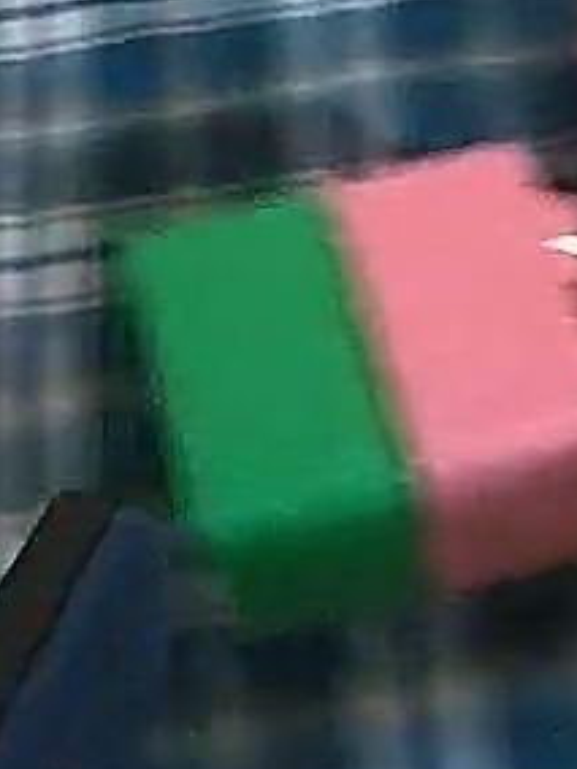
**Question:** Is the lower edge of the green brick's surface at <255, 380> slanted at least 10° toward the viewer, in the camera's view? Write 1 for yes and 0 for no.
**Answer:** 1

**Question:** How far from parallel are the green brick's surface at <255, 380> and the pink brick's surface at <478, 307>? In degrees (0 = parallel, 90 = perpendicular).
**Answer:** 2°.

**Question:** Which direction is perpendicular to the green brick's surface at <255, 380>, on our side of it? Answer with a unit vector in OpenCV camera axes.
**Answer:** x=-0.12, y=-0.44, z=-0.89

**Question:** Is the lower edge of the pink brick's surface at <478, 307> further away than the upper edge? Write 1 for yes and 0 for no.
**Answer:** 0

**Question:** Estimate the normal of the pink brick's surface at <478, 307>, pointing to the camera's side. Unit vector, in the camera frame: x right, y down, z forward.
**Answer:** x=-0.08, y=-0.44, z=-0.90

